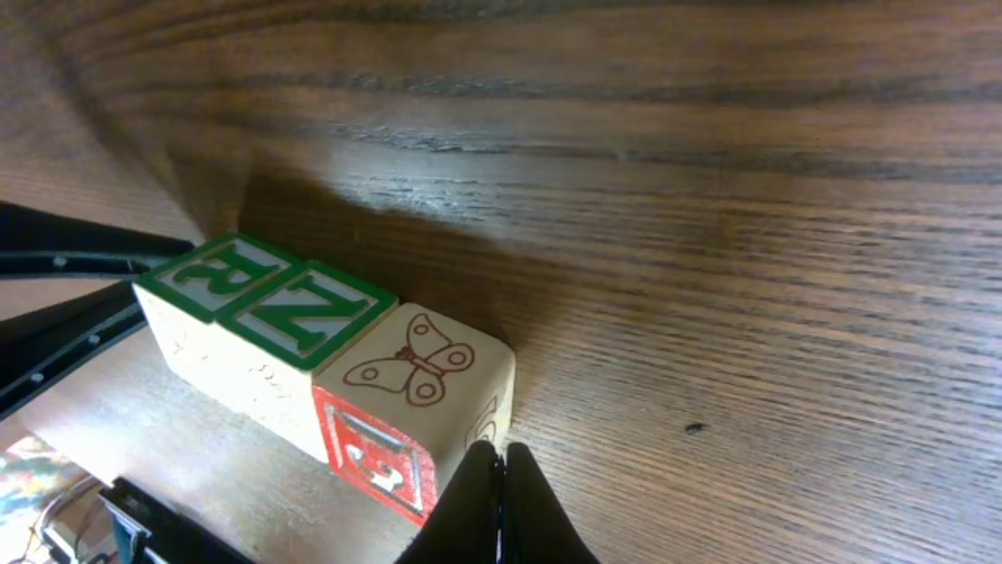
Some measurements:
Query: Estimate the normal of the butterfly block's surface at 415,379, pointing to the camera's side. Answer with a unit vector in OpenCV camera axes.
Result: [0.05, -0.75, -0.66]
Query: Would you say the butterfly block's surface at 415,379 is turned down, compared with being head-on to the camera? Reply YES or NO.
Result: NO
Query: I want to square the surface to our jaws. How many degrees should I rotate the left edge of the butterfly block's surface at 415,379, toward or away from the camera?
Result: turn it 2° away from the camera
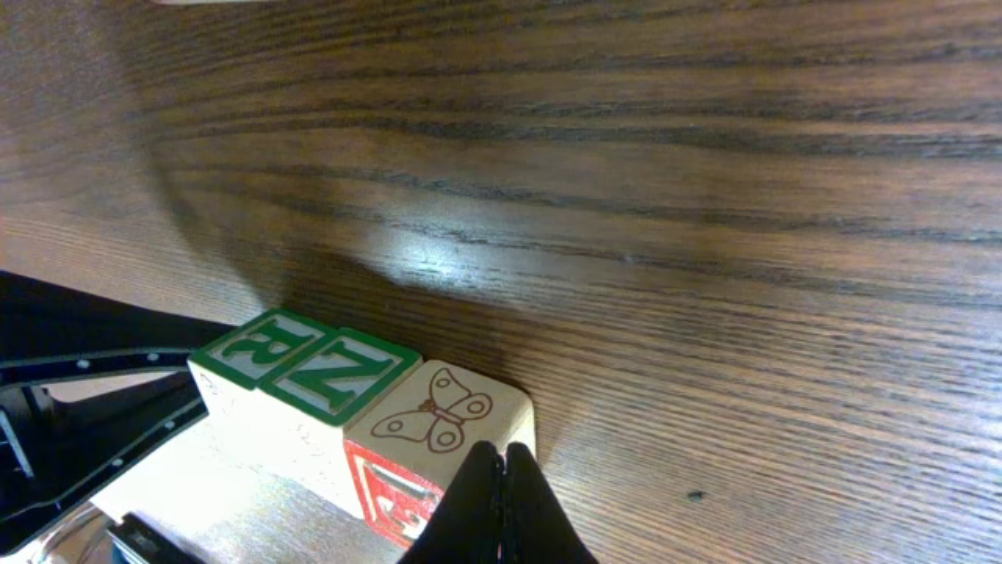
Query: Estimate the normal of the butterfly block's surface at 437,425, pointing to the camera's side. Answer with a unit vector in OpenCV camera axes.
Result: [-0.04, -0.86, -0.50]
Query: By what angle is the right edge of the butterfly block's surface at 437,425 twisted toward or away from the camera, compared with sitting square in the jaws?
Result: 3° toward
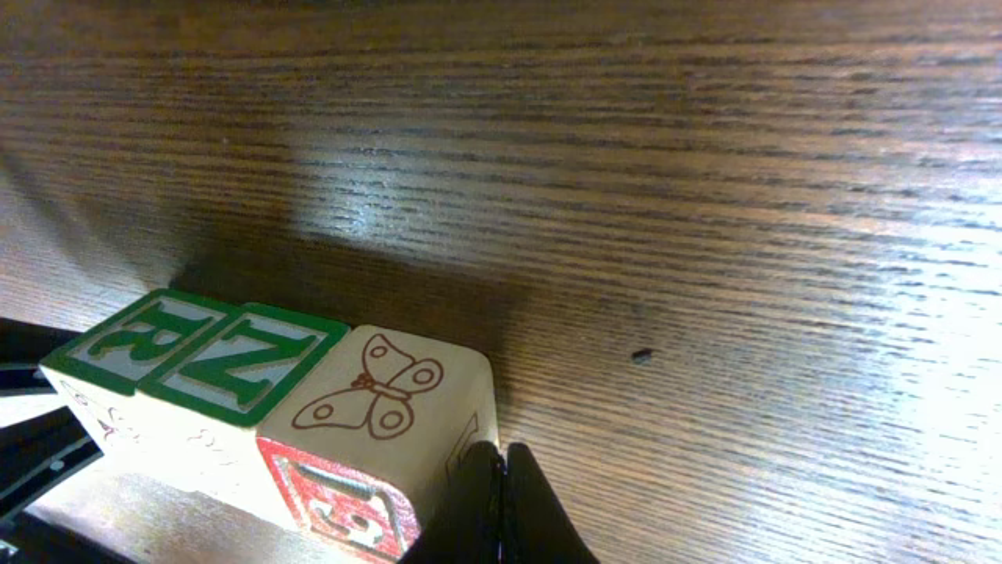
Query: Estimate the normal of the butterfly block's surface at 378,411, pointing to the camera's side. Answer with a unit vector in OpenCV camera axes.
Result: [-0.05, -0.80, -0.60]
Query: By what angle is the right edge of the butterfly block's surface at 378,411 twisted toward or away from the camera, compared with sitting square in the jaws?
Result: 3° toward
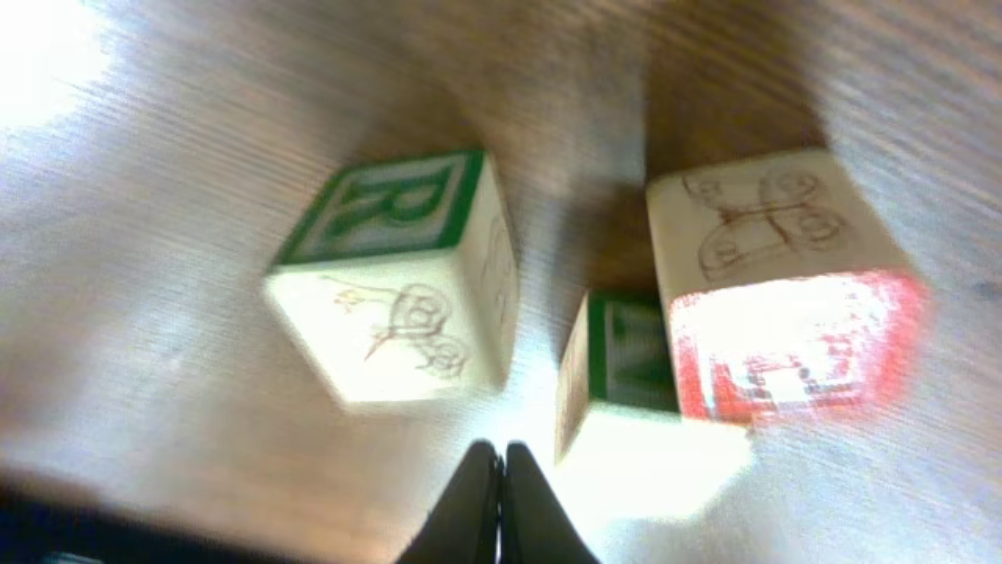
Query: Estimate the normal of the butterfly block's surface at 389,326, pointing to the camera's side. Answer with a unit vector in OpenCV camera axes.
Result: [-0.09, 0.62, -0.78]
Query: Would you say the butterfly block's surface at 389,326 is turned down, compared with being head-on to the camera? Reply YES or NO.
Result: YES
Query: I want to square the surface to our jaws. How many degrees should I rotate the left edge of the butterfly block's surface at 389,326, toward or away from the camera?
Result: turn it 5° toward the camera
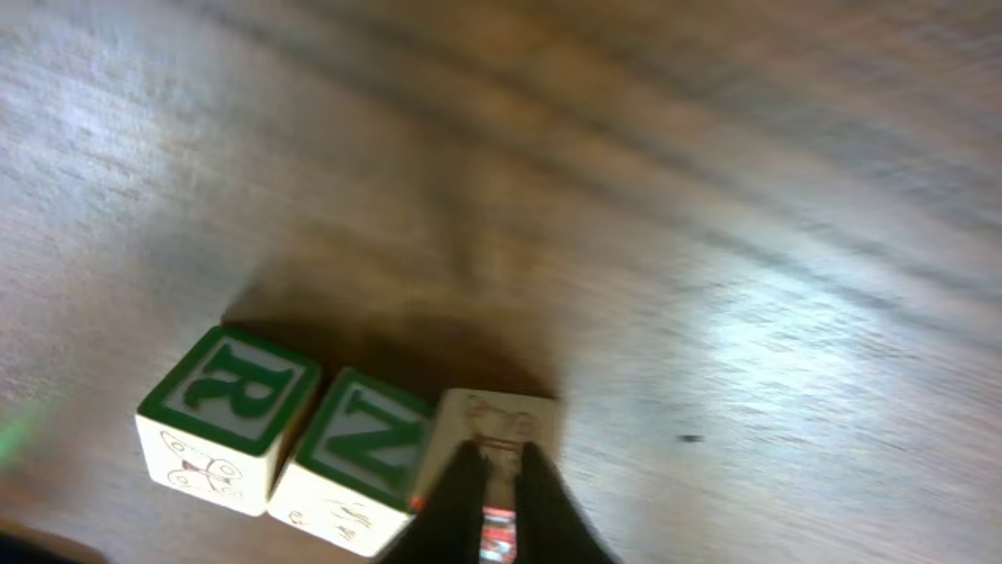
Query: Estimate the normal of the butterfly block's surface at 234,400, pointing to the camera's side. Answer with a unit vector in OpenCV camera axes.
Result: [0.31, -0.69, -0.65]
